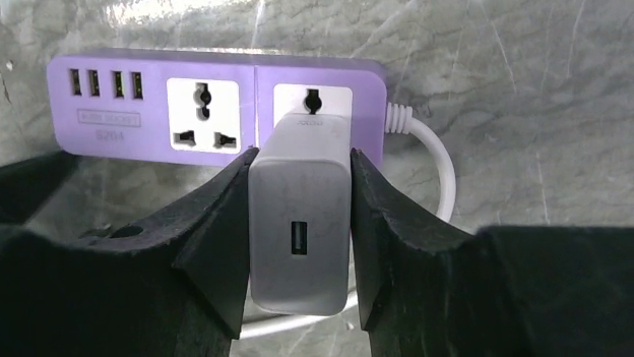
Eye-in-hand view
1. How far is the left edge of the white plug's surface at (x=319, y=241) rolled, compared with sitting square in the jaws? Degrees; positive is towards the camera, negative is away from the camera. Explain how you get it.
Normal (right, down, forward): (-0.06, 0.36, -0.93)
Line between the fingertips: (1.00, 0.00, -0.01)
Result: -3
